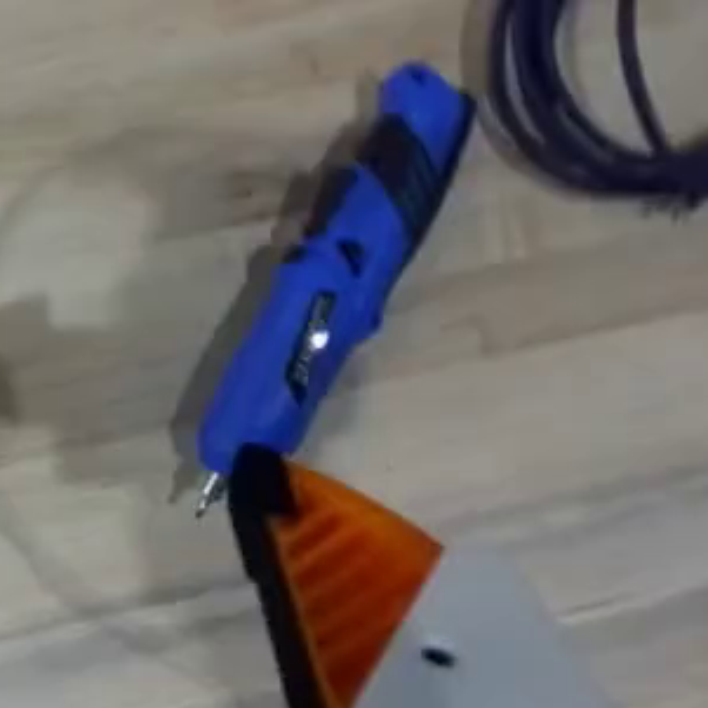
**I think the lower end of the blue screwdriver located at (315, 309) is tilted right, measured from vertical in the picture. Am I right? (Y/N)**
N

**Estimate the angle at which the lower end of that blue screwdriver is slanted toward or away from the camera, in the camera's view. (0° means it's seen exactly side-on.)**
10° toward.

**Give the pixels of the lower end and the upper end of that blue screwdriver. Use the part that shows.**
(189, 508) and (459, 80)

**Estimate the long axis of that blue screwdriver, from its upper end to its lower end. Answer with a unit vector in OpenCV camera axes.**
x=-0.51, y=0.85, z=-0.14

